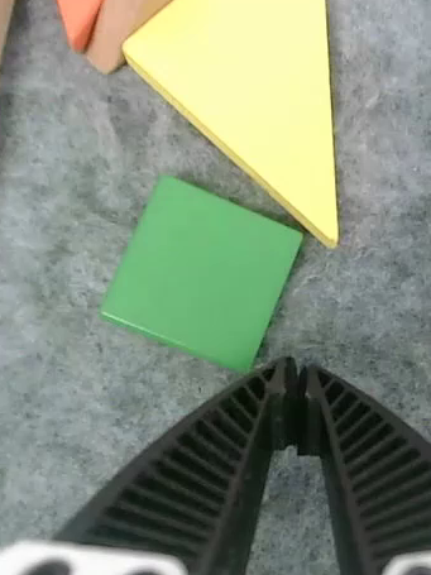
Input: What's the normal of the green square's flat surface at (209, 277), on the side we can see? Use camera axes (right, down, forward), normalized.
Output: x=0.03, y=-0.10, z=-0.99
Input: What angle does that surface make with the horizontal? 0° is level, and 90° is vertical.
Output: 1 degree.
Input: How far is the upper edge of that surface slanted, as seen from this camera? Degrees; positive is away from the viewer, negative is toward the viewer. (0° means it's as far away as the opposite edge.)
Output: 7
